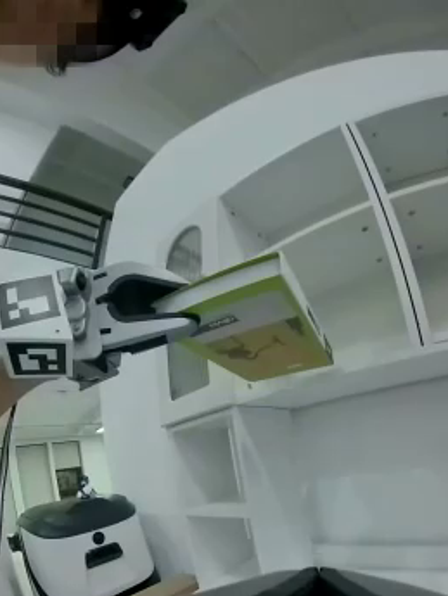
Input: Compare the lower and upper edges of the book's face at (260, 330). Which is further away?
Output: Lower.
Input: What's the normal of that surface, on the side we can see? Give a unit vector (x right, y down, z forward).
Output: x=0.00, y=0.77, z=-0.64
